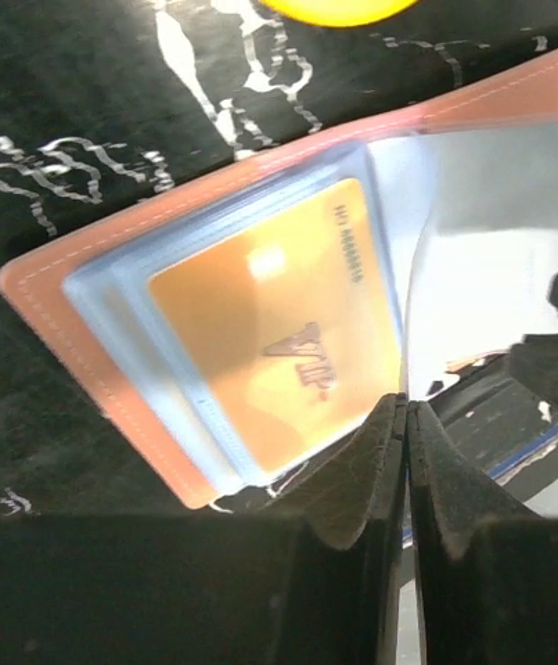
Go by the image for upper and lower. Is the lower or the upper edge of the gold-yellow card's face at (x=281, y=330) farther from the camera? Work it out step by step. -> Normal (right, down, forward): x=0.39, y=0.55, z=-0.74
Result: the lower edge
